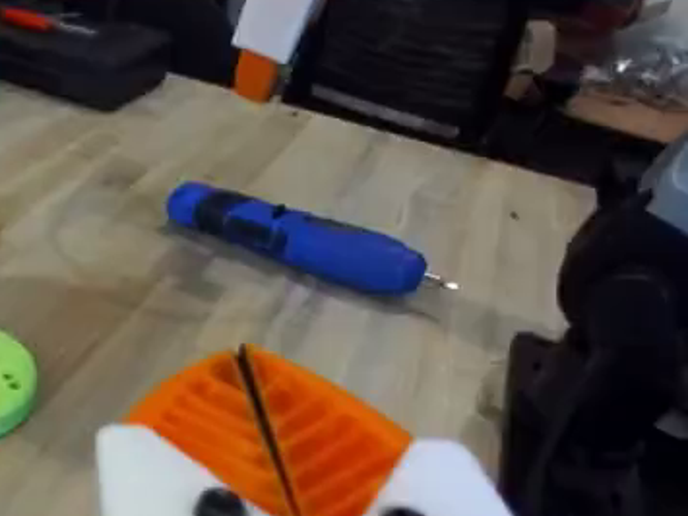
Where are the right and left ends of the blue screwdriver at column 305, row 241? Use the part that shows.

column 456, row 291 and column 169, row 196

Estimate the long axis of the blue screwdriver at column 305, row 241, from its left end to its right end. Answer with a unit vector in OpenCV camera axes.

[0.93, 0.35, -0.09]

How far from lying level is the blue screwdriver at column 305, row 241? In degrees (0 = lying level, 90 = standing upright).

2 degrees

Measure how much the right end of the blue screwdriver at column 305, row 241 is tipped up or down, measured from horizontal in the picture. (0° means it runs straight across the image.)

18 degrees down

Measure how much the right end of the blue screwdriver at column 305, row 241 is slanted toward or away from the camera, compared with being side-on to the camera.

9 degrees toward

